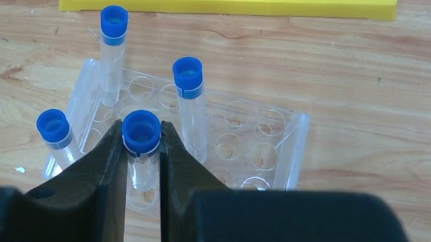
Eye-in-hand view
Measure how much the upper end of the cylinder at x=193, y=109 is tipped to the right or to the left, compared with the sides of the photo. to the left by 9 degrees
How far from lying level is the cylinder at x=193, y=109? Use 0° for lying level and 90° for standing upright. 73 degrees
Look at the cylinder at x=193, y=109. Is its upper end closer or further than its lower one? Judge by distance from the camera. closer
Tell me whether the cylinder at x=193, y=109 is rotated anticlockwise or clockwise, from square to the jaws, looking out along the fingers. anticlockwise
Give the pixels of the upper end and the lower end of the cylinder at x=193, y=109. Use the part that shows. x=185, y=57 and x=201, y=163
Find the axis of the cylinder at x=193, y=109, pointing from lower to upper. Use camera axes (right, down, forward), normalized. x=-0.02, y=-0.48, z=-0.88
